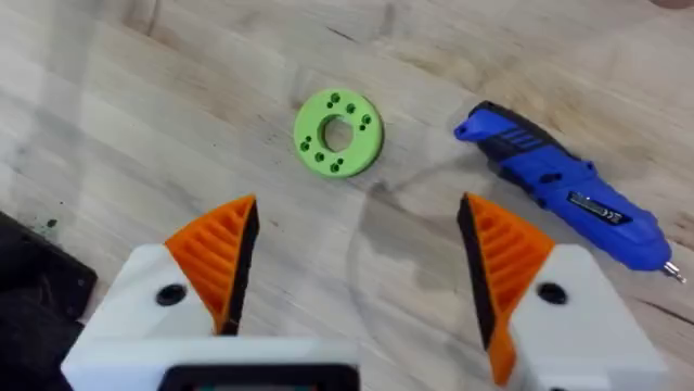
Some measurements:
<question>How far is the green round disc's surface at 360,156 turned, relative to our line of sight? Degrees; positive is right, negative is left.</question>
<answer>-11</answer>
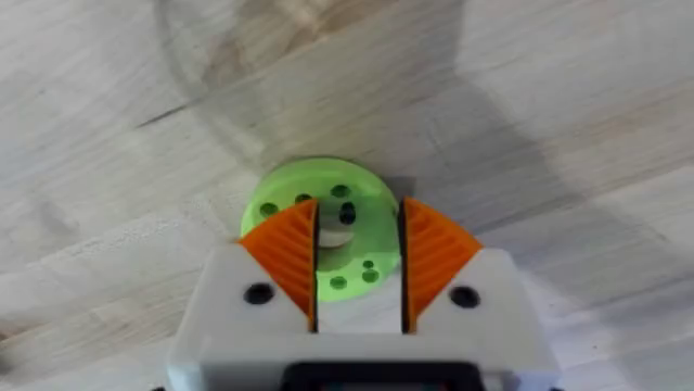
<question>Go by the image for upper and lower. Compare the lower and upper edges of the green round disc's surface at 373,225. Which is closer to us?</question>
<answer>the upper edge</answer>
